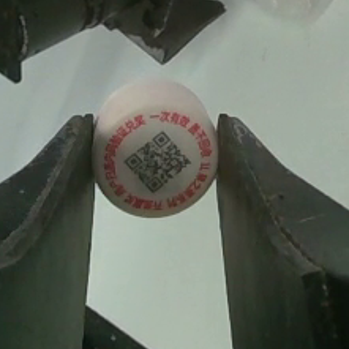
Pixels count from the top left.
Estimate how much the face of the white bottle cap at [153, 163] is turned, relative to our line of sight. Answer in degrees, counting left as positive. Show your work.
Normal (right, down, forward): [0.08, 0.40, -0.91]
Result: -3
